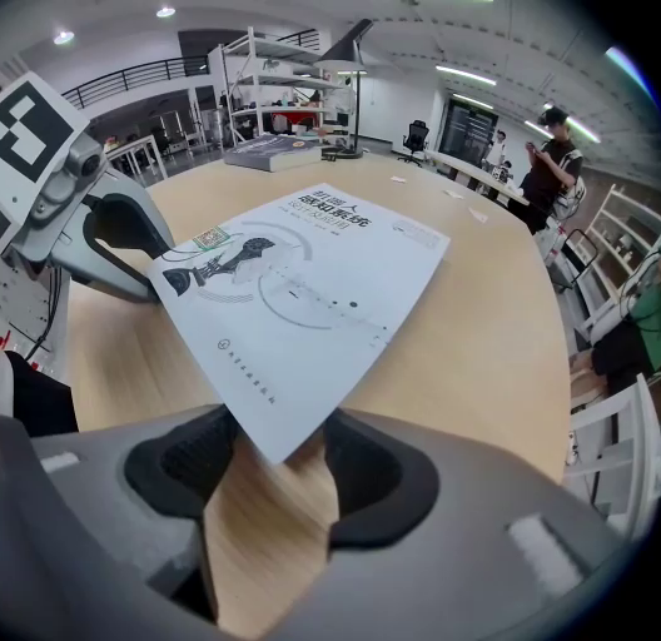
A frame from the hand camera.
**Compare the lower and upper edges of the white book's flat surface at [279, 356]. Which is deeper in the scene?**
upper

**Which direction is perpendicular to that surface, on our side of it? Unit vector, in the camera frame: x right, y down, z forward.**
[0.19, -0.53, -0.83]

